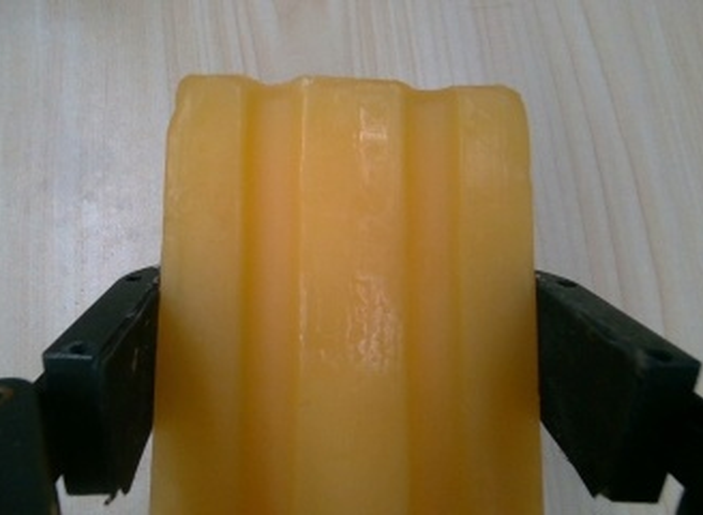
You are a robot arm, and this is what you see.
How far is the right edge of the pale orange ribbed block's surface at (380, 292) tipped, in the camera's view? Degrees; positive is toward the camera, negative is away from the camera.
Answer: -11
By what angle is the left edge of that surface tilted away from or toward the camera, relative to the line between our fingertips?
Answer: Toward by 1 degree.
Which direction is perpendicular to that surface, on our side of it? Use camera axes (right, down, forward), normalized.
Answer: (0.14, -0.15, -0.98)
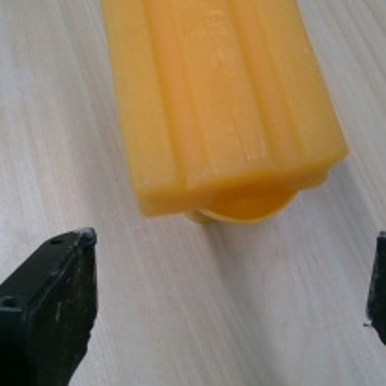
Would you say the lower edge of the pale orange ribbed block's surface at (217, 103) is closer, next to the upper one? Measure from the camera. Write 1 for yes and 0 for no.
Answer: 1
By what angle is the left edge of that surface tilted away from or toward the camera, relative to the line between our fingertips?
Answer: 0 degrees.
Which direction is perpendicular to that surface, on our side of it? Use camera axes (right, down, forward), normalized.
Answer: (0.01, -0.35, -0.94)
